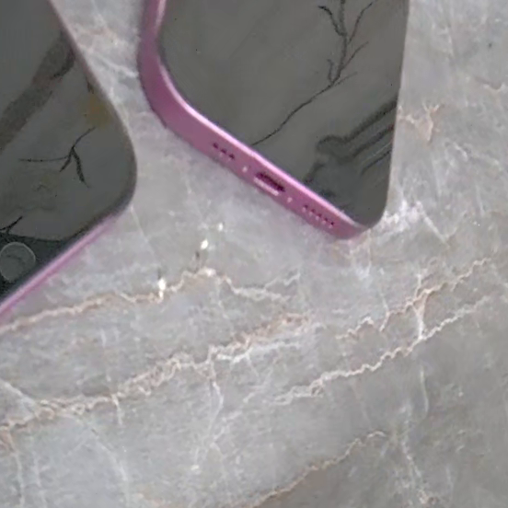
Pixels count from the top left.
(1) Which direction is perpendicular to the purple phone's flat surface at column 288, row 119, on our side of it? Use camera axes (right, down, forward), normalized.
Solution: (0.64, -0.36, -0.68)
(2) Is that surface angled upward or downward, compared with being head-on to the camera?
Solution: upward
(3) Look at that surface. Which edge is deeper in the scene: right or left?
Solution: the right edge
